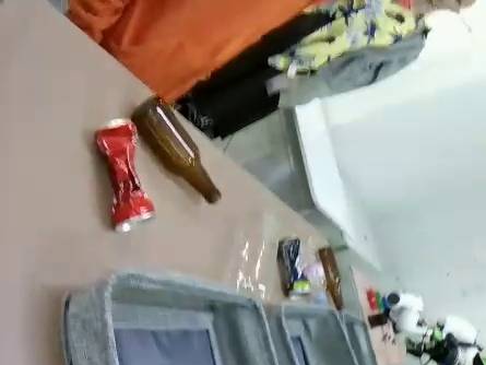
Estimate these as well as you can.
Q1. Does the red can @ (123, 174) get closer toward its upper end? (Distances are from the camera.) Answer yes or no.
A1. No.

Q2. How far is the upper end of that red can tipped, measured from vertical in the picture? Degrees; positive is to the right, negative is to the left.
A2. -12

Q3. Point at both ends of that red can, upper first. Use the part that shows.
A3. (113, 119) and (136, 228)

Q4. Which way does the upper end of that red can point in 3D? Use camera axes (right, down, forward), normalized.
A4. [-0.29, -0.92, 0.27]

